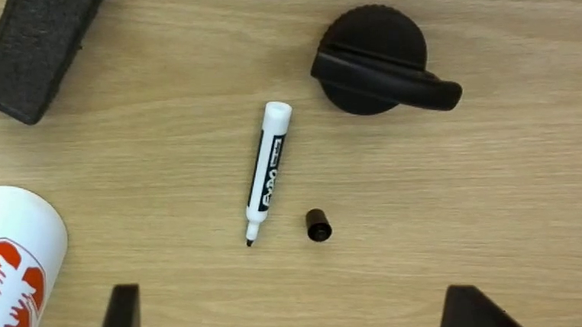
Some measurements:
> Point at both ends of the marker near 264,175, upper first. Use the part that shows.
281,102 and 249,245
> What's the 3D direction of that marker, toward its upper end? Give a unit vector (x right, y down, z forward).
(0.21, -0.90, -0.39)
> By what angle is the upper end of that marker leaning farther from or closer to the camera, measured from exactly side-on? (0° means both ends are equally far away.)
closer to the camera by 25 deg
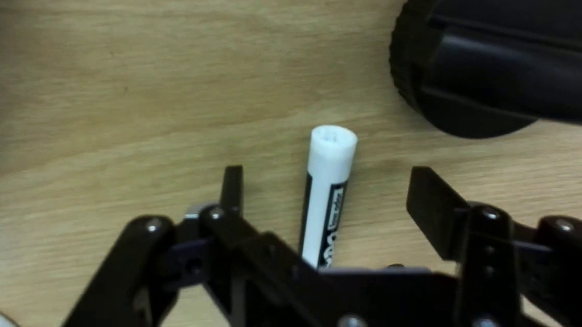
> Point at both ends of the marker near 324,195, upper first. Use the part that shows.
335,125 and 313,268
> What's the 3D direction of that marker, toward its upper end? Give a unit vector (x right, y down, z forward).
(0.10, -0.89, -0.44)
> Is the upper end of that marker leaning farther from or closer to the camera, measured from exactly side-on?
closer to the camera
